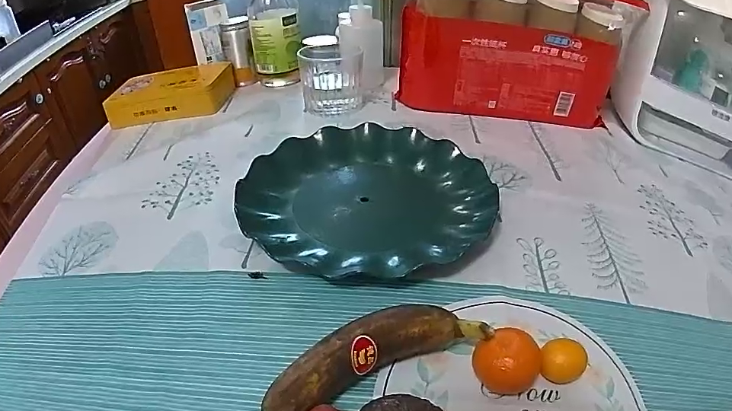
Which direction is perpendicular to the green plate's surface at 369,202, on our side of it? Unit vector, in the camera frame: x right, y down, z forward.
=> x=-0.01, y=-0.79, z=-0.61
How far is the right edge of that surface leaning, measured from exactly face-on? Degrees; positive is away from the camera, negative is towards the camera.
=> -1
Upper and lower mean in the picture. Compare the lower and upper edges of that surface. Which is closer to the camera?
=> the lower edge
